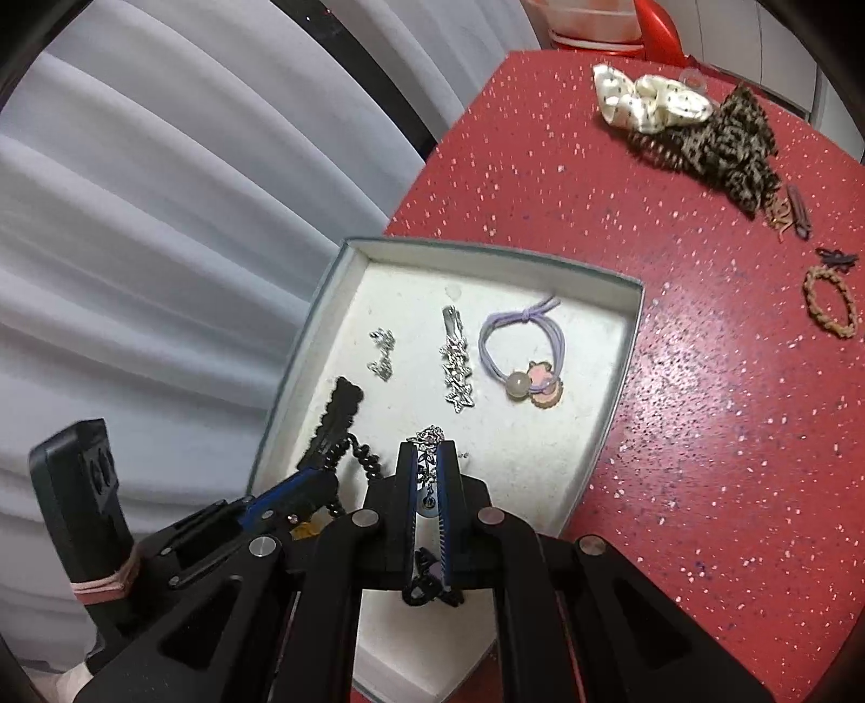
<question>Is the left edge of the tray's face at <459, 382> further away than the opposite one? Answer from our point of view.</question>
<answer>yes</answer>
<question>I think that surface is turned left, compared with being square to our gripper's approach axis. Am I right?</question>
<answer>yes</answer>
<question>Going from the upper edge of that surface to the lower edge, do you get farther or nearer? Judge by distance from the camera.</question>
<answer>nearer</answer>
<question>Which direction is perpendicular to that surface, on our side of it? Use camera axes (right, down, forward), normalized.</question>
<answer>[-0.45, -0.28, -0.85]</answer>
